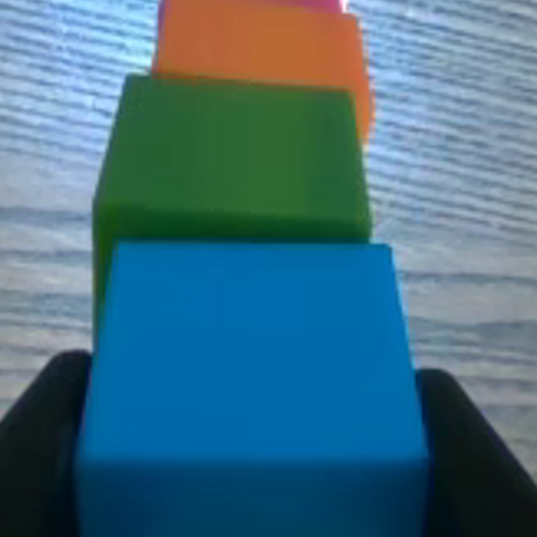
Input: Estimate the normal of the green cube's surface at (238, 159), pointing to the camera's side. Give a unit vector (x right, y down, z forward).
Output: [0.05, -0.74, -0.67]
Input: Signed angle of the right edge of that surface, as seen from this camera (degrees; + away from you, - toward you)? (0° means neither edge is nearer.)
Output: 4
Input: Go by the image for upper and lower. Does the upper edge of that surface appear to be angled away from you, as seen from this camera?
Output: yes
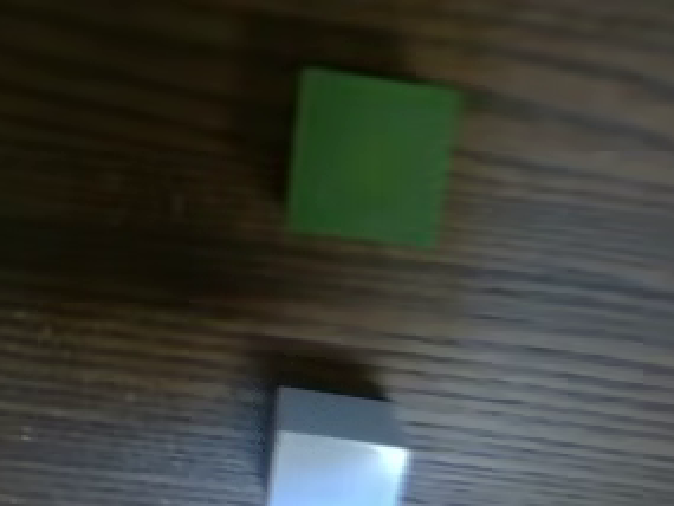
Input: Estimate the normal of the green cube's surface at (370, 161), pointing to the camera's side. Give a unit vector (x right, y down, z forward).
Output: [0.10, 0.15, -0.98]
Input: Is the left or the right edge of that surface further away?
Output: the right edge
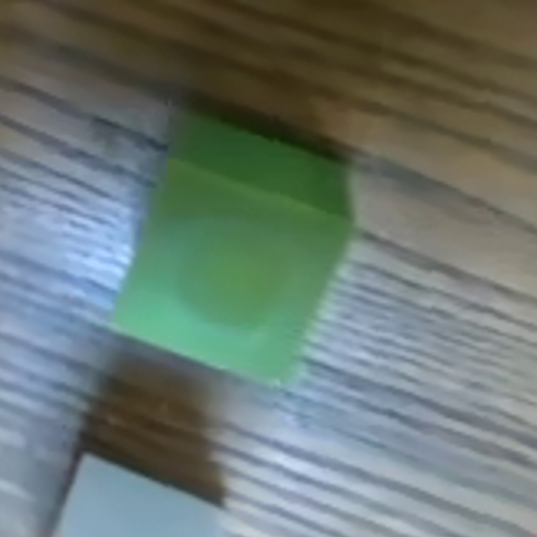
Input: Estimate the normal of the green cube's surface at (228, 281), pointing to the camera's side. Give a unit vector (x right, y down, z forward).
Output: [-0.01, 0.36, -0.93]
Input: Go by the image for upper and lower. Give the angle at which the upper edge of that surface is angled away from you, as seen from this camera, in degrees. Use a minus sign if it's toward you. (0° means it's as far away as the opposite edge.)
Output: -22
